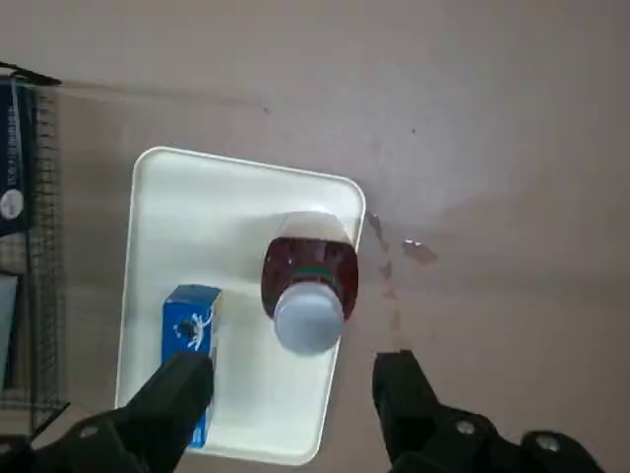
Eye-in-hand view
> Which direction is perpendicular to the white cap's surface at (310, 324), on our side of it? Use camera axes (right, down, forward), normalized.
(0.00, 0.14, -0.99)
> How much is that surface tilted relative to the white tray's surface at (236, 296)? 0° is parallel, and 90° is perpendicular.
2°
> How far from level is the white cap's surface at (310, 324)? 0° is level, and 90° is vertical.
2°
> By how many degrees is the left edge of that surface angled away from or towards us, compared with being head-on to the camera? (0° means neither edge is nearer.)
away by 1°
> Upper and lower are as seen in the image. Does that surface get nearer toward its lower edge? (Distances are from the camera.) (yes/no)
no
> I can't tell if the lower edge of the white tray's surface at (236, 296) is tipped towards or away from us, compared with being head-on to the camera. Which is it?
away
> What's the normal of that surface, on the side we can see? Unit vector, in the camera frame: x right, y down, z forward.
(0.01, 0.17, -0.99)
